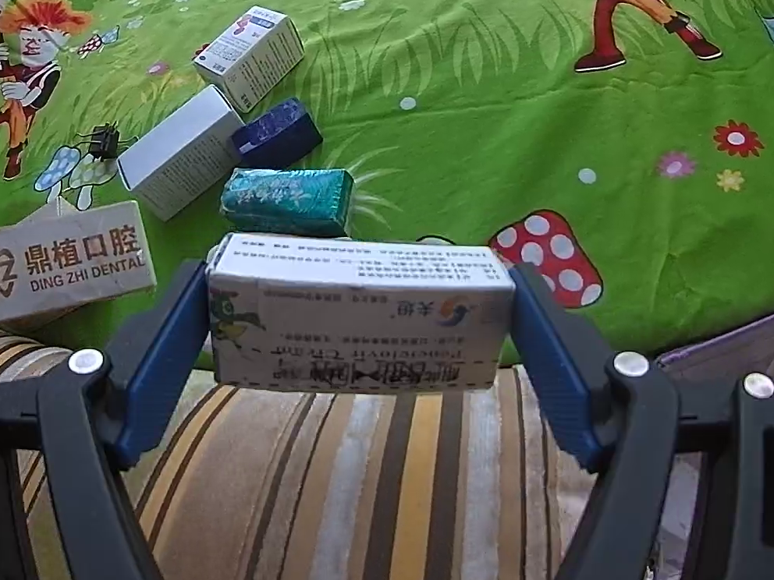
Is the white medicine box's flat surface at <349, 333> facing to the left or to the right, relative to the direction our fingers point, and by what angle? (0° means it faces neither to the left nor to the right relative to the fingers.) To the right by 3 degrees.
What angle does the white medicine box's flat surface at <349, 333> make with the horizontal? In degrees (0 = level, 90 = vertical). 50 degrees.
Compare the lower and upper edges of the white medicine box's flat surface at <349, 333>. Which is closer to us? The upper edge.
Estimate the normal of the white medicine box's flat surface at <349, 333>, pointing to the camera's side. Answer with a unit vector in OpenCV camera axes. [0.10, 0.47, -0.88]
